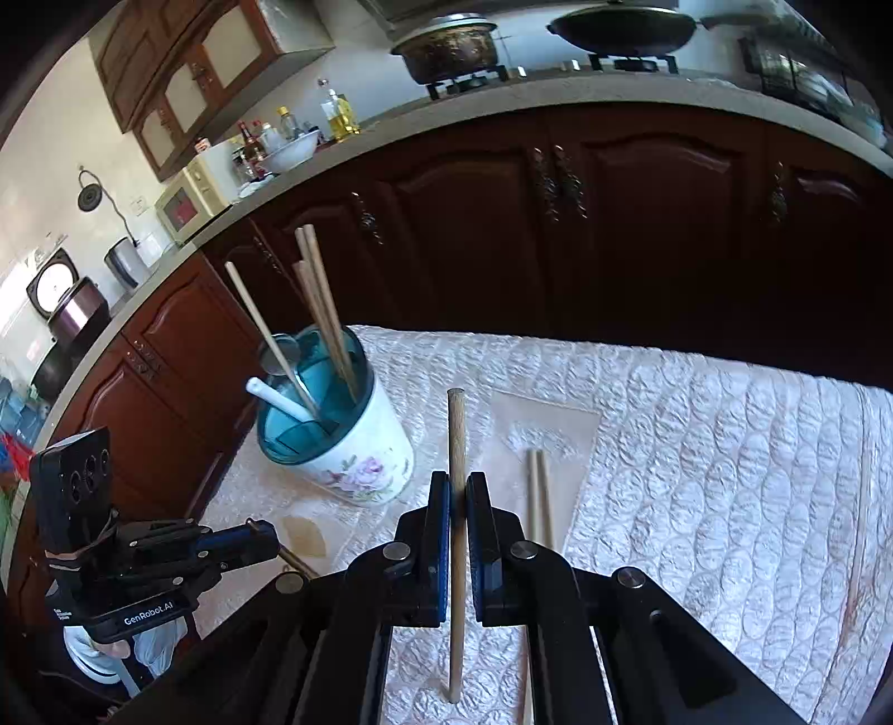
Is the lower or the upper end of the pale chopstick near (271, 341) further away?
lower

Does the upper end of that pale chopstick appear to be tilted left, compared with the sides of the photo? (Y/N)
Y

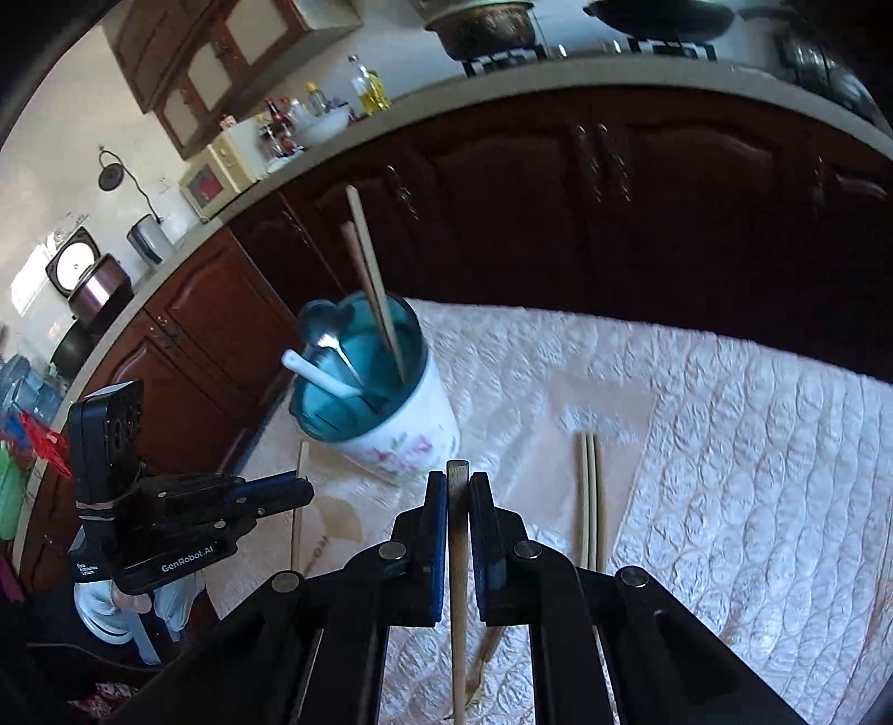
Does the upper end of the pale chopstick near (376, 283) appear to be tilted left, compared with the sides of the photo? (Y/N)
Y

